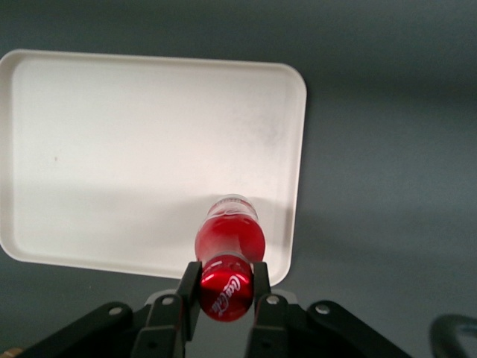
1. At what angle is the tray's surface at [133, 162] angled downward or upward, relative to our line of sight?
3° downward
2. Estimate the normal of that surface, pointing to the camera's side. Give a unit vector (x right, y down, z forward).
x=-0.06, y=0.10, z=-0.99
